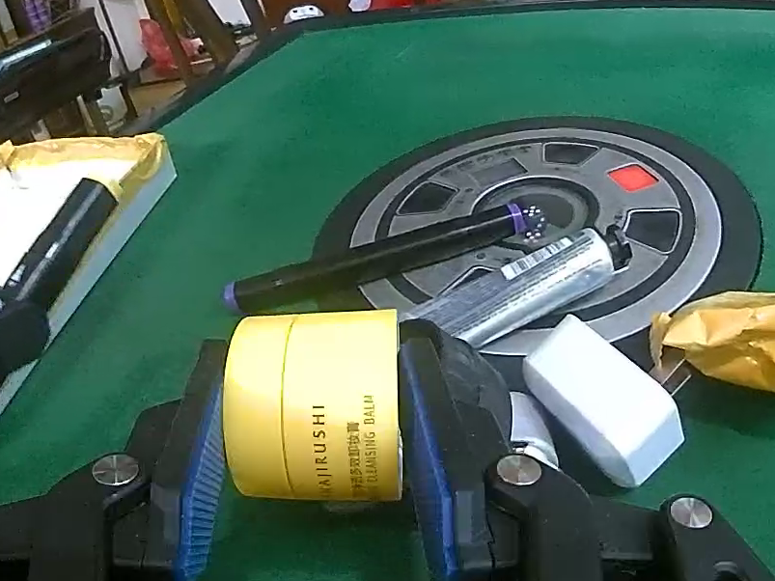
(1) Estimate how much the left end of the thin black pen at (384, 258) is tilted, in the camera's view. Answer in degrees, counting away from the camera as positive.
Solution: 0
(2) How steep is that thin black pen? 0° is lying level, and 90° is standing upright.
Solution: 1 degree
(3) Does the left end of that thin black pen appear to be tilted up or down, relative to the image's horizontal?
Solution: Down
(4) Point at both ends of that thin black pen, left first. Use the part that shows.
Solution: (224, 302) and (542, 210)
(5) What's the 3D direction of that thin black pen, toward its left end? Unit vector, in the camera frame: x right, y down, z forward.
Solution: [-0.96, 0.27, 0.00]
